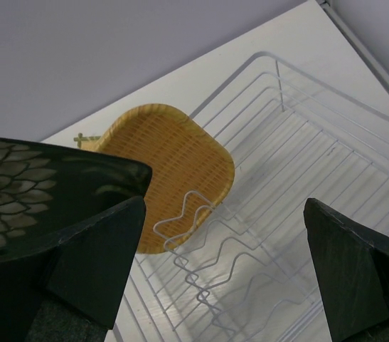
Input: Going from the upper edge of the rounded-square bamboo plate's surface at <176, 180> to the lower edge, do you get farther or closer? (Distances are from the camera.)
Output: Farther.
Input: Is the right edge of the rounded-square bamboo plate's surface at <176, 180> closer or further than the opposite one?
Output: Further.
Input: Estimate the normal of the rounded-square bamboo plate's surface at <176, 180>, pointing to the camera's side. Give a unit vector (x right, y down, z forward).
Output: x=0.35, y=0.43, z=-0.83
